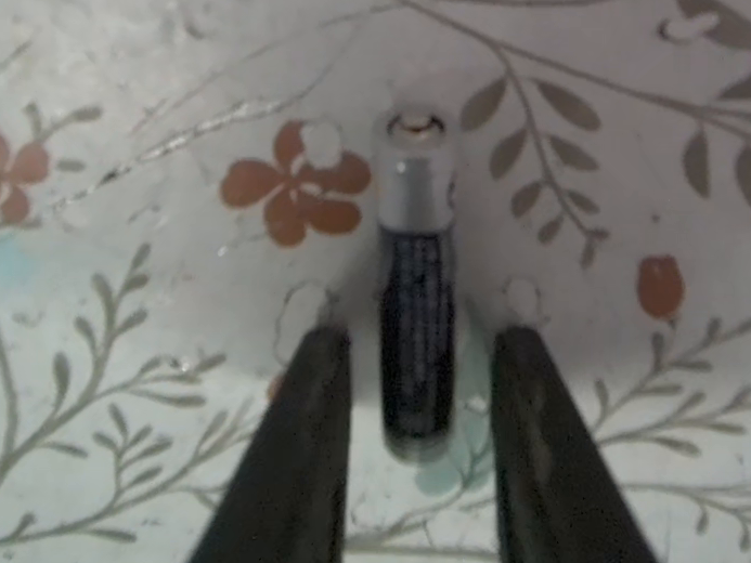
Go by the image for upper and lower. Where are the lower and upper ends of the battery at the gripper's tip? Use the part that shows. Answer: (417,463) and (416,105)
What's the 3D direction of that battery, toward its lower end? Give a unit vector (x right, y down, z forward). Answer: (0.03, 0.82, 0.58)
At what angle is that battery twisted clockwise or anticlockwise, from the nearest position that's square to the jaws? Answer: 0 degrees.
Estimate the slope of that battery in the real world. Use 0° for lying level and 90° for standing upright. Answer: 6 degrees.
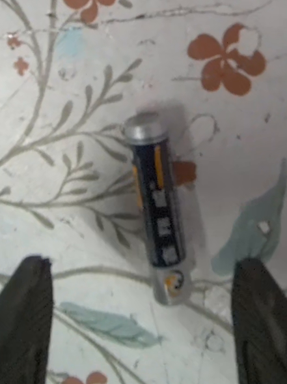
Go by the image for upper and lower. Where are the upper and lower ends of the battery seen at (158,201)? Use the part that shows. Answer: (145,112) and (174,303)
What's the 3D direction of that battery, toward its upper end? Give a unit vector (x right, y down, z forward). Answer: (-0.15, -0.88, -0.45)
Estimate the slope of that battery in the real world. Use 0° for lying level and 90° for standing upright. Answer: 1 degree.
